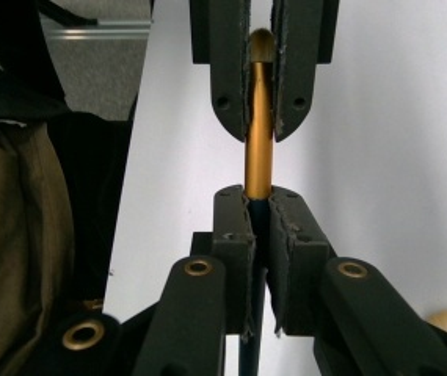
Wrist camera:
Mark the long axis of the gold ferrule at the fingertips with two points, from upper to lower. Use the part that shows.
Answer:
x=263, y=63 and x=256, y=198
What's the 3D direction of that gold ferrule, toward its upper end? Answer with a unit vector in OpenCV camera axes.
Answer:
x=0.03, y=-0.98, z=-0.19
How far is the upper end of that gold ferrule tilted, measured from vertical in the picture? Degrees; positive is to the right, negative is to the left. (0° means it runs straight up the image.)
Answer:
3
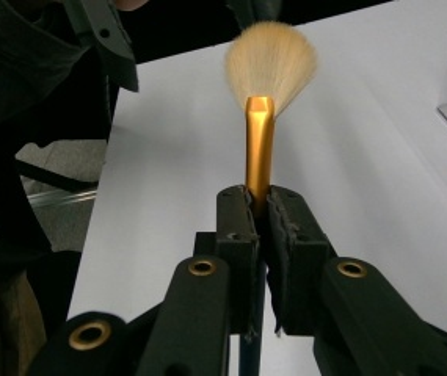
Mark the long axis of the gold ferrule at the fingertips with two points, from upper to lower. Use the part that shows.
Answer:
x=260, y=97 and x=257, y=217
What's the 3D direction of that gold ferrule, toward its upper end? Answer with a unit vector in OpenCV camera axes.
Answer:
x=-0.01, y=-0.91, z=-0.40
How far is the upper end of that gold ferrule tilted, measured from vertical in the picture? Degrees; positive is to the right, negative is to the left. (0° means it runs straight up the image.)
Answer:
2
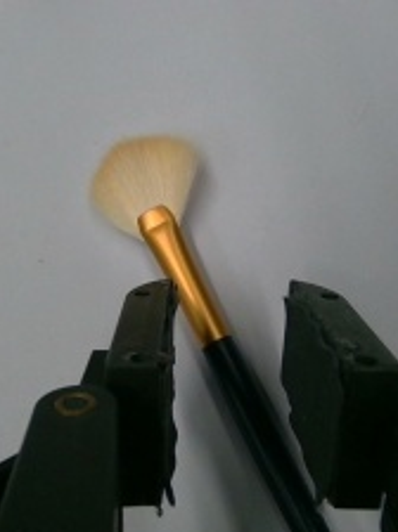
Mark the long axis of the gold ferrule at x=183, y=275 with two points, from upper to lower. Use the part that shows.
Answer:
x=149, y=209 and x=217, y=340
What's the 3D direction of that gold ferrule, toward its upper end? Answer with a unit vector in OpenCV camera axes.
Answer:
x=-0.46, y=-0.87, z=0.17
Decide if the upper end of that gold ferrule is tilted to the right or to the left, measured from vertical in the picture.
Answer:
Left.
